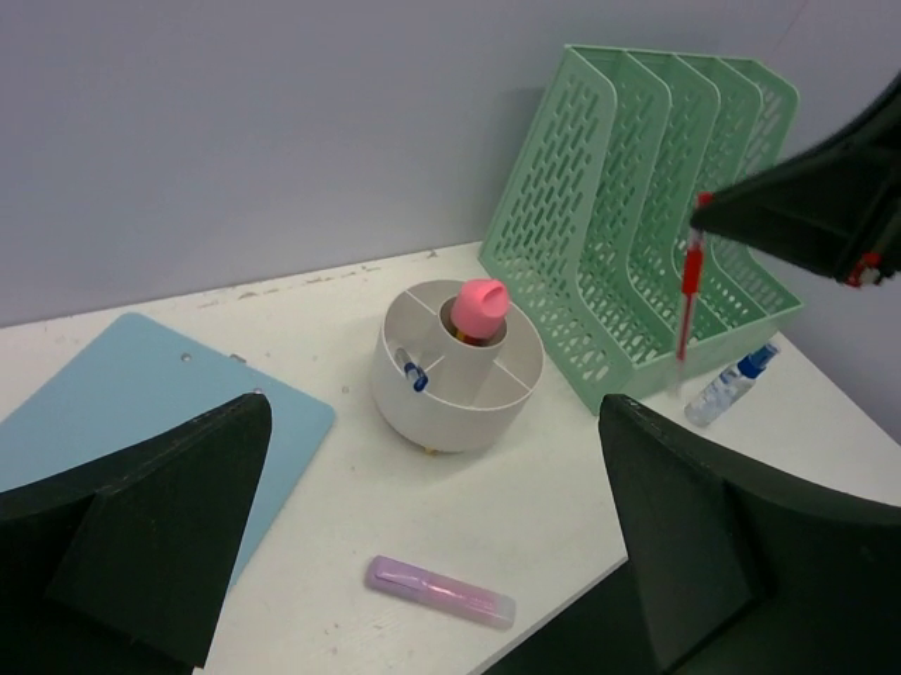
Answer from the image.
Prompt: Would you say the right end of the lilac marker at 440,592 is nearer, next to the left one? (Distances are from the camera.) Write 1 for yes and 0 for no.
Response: 0

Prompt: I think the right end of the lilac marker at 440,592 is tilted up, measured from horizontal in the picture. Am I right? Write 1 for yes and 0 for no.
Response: 0

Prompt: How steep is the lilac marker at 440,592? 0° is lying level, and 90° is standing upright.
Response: 3°

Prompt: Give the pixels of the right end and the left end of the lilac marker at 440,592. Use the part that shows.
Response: 514,616 and 368,568

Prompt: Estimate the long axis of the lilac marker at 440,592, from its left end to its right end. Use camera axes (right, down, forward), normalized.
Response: x=0.93, y=0.35, z=0.09

